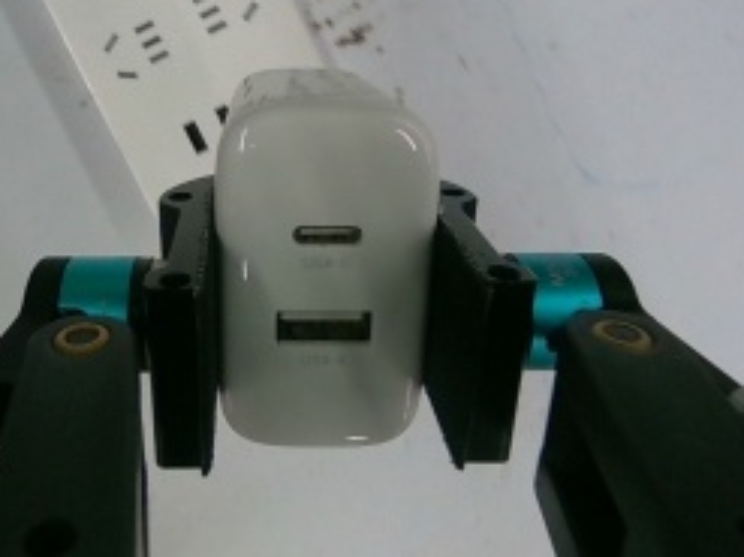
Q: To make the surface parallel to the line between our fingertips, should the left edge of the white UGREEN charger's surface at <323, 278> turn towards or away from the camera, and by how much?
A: turn it towards the camera by 1°
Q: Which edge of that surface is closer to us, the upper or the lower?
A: the upper edge
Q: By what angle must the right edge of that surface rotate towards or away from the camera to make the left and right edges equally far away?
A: turn it towards the camera by 7°
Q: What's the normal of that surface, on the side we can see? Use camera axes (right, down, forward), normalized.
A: [0.18, 0.37, -0.91]
